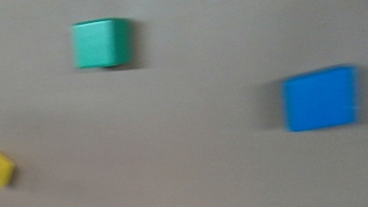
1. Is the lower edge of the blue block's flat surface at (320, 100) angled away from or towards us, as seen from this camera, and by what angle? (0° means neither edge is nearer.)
7° away from us
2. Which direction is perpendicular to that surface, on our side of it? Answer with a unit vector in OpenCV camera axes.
x=-0.29, y=0.11, z=-0.95
